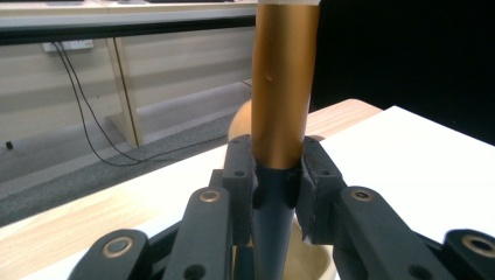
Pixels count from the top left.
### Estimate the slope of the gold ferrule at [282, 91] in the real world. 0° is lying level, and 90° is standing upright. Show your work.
Ends: upper [287, 5]; lower [277, 168]
Axis, lower to upper (right, down, forward): [0.02, -0.94, -0.35]
Up: [0.02, -0.84, -0.55]
Result: 77 degrees

